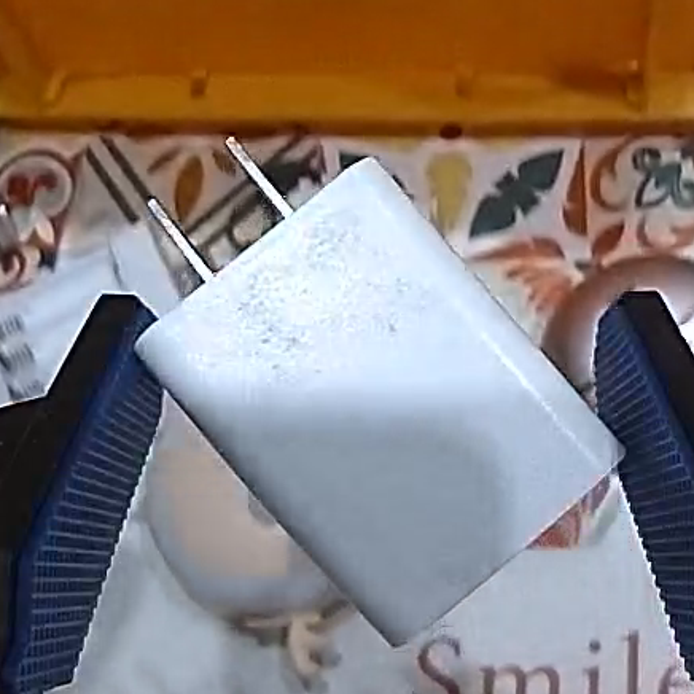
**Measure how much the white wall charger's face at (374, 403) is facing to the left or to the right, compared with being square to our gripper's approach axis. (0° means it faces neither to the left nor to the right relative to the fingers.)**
left by 3°

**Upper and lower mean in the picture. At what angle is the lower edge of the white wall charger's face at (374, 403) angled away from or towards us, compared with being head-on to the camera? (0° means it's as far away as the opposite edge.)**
0°

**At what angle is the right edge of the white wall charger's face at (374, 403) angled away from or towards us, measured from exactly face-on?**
towards by 2°

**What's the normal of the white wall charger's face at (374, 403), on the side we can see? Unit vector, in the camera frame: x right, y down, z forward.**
x=-0.07, y=-0.05, z=-1.00

